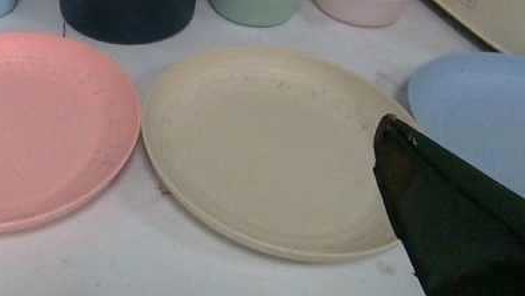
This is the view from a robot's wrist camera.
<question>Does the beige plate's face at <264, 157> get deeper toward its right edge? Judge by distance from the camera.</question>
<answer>yep</answer>
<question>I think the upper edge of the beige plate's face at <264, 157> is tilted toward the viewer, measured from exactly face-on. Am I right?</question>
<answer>nope</answer>
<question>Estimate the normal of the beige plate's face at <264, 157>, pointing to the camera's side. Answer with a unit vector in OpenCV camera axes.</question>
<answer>[0.19, -0.70, -0.69]</answer>
